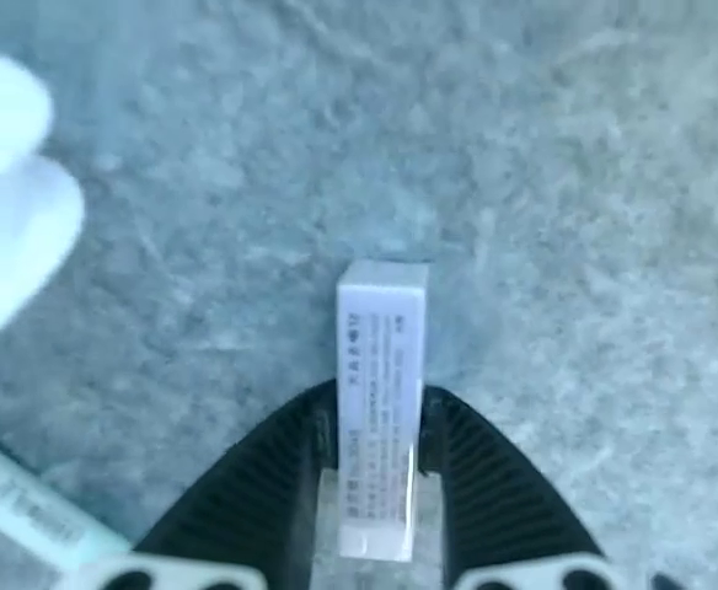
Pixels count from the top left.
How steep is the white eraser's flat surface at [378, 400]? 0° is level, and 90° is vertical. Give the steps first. Normal (right, down, forward): x=-0.14, y=0.41, z=-0.90
Up: x=-0.09, y=0.33, z=-0.94
Result: 6°
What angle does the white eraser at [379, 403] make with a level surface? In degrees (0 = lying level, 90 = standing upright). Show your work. Ends: upper [383, 261]; lower [375, 561]
Axis, lower to upper (right, down, forward): x=0.01, y=-0.91, z=-0.42
Up: x=-0.09, y=0.33, z=-0.94
Result: 5°
